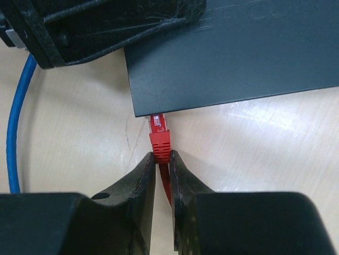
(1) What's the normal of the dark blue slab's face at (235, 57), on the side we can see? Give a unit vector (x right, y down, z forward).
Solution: x=-0.08, y=0.09, z=-0.99
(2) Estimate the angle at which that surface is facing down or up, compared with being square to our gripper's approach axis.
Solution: 45 degrees up
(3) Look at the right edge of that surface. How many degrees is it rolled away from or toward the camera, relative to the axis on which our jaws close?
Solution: 4 degrees toward
